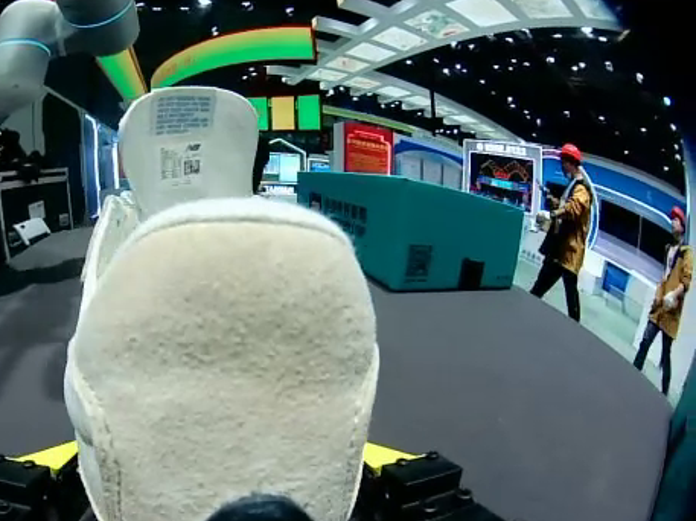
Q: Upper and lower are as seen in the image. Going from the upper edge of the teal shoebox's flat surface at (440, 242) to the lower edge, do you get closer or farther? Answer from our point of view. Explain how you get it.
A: Normal (right, down, forward): x=0.47, y=0.26, z=-0.84
Result: farther
